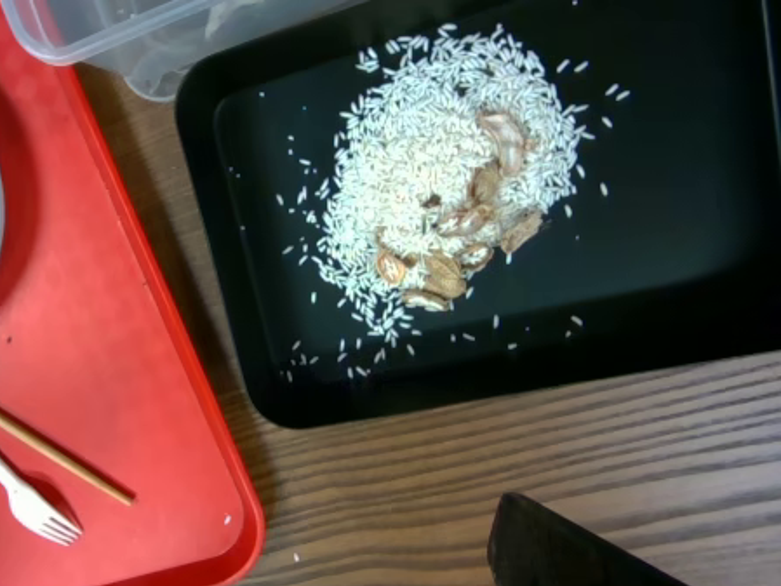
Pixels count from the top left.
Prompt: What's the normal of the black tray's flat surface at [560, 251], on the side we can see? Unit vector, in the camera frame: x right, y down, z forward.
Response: x=0.05, y=0.16, z=-0.99

